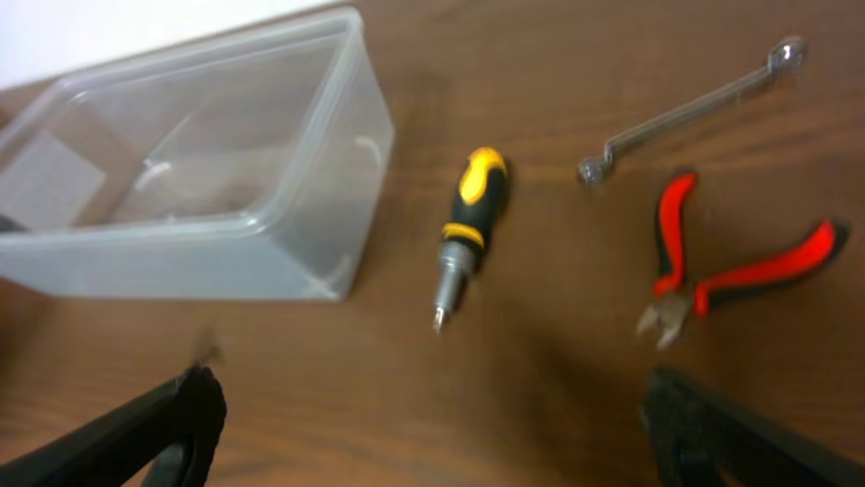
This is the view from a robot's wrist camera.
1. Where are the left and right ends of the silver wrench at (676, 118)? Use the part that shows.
(574, 168) and (810, 51)
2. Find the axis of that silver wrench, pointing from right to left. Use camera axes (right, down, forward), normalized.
x=-0.90, y=0.44, z=0.02
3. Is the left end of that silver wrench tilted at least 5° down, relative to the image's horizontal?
Yes
